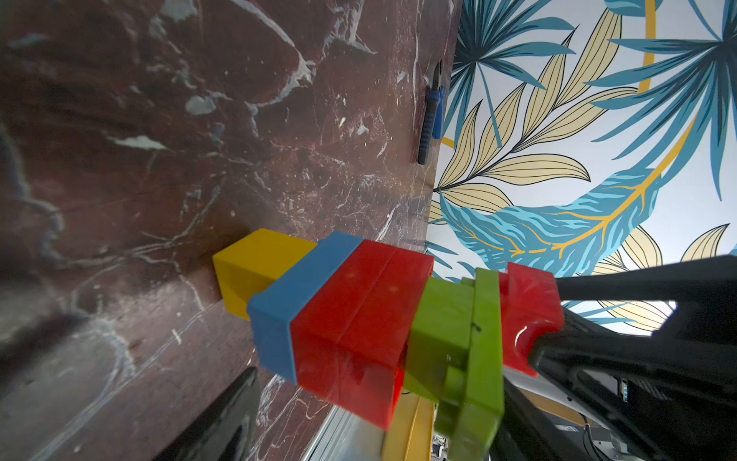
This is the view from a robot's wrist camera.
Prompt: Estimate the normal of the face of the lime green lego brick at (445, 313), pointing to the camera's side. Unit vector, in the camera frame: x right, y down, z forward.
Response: x=0.01, y=-0.89, z=-0.45

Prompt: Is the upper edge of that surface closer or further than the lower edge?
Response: further

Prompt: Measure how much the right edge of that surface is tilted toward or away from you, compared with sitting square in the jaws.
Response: away from me by 1 degree

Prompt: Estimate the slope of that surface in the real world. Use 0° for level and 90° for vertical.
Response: 89 degrees

